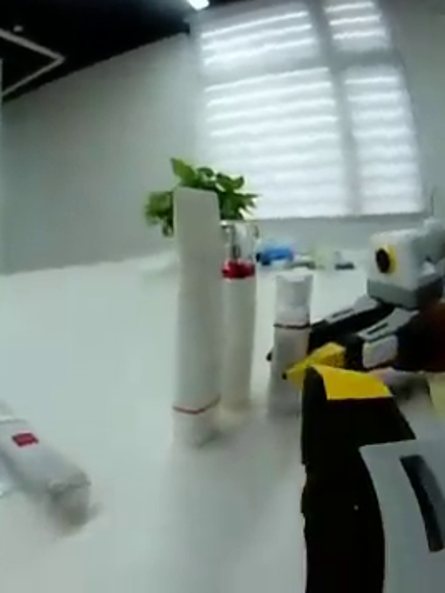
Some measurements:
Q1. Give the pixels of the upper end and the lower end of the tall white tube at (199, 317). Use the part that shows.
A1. (199, 187) and (190, 445)

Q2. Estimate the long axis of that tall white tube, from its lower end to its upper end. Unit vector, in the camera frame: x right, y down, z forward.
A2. (0.01, -0.98, -0.19)

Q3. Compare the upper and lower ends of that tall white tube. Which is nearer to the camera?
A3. upper

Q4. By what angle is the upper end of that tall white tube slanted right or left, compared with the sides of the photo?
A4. right by 2 degrees

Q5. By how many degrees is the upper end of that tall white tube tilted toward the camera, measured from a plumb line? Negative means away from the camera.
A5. -2

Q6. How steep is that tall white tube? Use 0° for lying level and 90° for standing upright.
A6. 88 degrees

